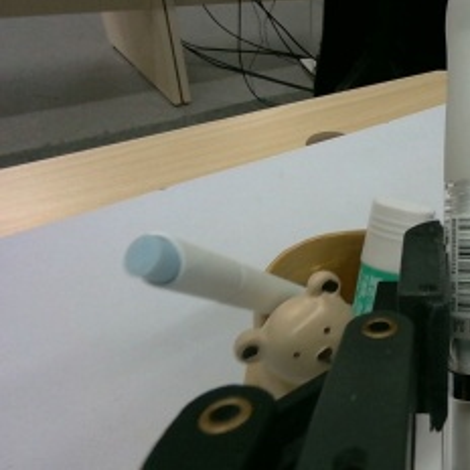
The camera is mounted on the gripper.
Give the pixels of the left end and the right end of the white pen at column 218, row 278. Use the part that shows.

column 126, row 252 and column 299, row 301

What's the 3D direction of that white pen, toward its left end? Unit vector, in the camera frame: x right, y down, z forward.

(-0.74, -0.32, -0.60)

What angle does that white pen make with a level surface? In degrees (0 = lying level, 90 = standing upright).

46°

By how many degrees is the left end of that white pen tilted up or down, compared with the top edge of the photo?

16° up

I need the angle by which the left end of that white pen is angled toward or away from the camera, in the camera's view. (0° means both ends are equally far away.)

38° toward

